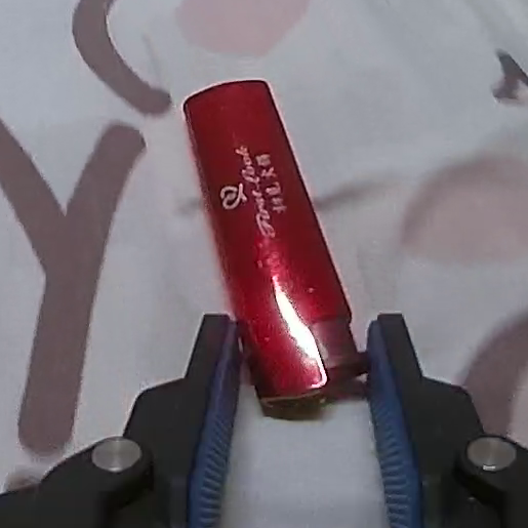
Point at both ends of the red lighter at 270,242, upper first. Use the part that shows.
225,83 and 317,400
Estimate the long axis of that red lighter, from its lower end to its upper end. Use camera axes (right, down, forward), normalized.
x=-0.24, y=-0.85, z=0.47
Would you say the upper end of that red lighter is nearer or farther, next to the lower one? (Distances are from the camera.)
farther
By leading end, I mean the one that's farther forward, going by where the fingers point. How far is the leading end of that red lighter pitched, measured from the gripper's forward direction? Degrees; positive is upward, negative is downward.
38
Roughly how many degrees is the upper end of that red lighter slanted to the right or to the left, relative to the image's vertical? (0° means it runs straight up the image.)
to the left by 16 degrees
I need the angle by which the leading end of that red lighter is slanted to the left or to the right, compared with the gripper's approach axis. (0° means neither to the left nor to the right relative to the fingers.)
to the left by 19 degrees
